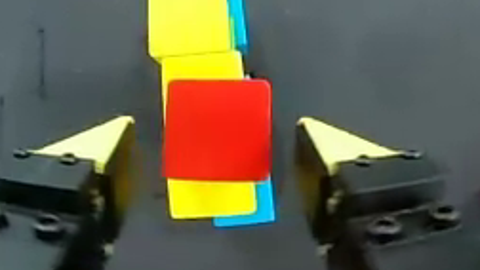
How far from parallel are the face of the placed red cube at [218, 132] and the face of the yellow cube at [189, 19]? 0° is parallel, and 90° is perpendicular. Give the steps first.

Normal (right, down, forward): [-0.01, -0.02, -1.00]
Other normal: [-0.02, 0.00, -1.00]
Result: 1 deg

